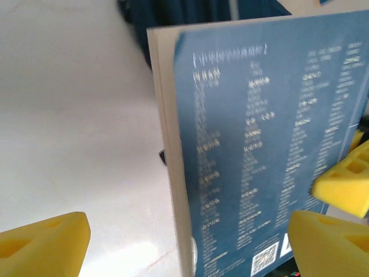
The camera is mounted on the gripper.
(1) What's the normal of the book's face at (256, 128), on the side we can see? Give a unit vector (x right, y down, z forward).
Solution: [0.45, 0.39, -0.80]
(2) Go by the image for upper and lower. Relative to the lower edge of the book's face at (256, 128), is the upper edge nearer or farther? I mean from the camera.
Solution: nearer
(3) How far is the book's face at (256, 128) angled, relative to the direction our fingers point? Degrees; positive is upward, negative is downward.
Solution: -1
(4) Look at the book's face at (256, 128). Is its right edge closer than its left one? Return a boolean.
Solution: false
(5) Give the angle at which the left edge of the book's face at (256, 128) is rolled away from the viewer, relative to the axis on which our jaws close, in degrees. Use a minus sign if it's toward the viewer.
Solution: -27
